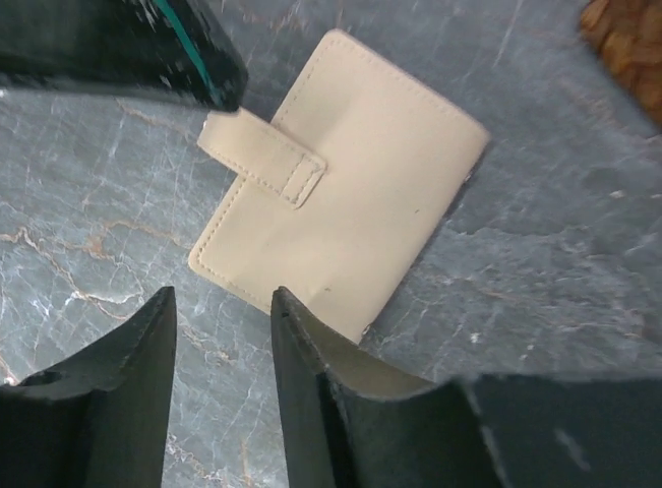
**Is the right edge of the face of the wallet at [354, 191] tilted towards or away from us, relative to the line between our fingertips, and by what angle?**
7° towards

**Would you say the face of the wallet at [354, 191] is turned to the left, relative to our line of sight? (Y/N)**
N

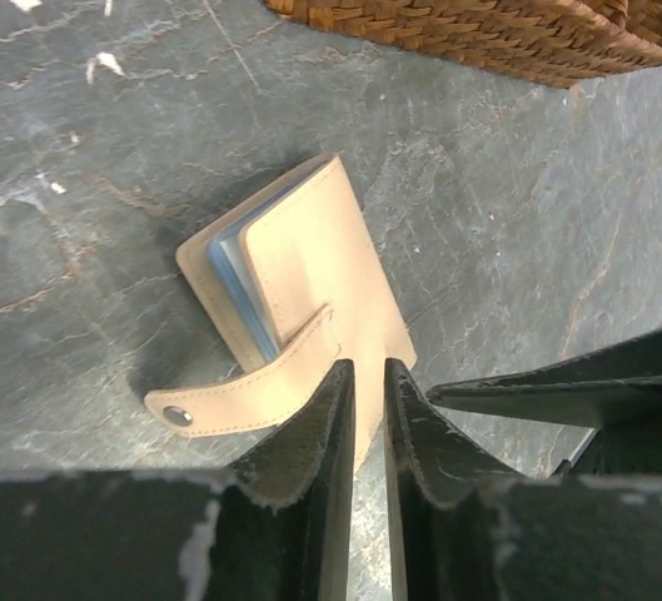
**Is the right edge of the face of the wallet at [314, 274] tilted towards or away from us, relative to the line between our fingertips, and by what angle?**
58° away

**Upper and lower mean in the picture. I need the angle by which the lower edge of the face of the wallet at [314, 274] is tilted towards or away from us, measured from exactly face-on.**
2° towards

